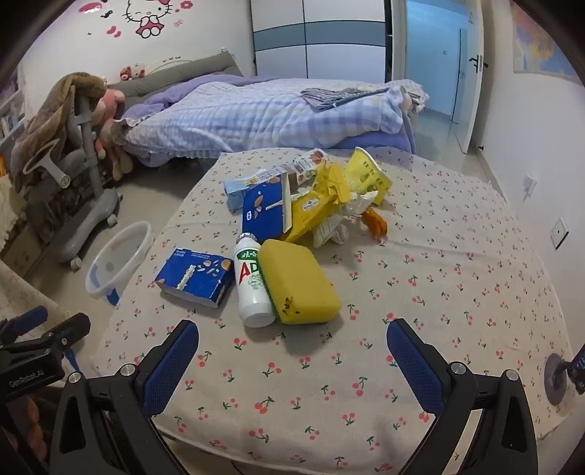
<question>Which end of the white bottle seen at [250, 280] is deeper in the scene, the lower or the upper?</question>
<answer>upper</answer>
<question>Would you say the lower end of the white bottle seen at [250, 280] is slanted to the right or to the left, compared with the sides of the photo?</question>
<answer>right</answer>
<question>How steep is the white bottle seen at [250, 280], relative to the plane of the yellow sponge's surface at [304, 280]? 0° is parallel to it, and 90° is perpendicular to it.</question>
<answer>3 degrees</answer>
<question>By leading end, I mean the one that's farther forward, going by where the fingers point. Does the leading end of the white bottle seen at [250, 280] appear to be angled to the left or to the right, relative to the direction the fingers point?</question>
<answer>left</answer>
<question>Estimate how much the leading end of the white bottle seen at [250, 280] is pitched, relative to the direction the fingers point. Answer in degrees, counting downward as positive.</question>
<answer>-34</answer>
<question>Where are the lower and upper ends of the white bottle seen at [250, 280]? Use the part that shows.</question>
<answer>[260, 327] and [241, 233]</answer>
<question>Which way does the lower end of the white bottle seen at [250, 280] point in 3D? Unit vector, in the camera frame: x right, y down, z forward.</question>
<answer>x=0.26, y=0.67, z=-0.70</answer>
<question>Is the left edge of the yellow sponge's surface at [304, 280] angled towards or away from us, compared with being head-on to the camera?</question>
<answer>towards</answer>
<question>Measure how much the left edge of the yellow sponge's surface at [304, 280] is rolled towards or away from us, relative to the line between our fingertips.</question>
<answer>towards by 28 degrees</answer>
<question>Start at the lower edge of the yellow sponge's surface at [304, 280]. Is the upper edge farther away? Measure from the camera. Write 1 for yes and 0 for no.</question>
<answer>1</answer>
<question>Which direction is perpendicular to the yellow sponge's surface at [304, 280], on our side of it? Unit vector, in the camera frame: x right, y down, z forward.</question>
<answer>x=0.47, y=-0.75, z=-0.47</answer>
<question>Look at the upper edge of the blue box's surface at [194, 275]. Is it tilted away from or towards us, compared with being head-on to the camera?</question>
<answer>away</answer>
